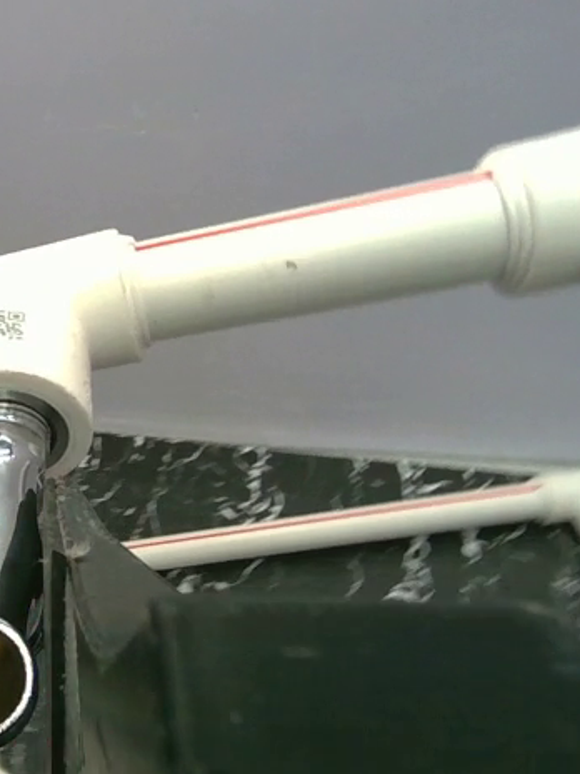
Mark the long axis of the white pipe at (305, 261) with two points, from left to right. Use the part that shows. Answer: (135, 298) and (506, 218)
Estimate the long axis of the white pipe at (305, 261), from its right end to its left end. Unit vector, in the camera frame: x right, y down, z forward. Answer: [-0.98, 0.18, -0.11]
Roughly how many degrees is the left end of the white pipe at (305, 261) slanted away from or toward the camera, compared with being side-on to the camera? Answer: toward by 9°
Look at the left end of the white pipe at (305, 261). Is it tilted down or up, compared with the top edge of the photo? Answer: down
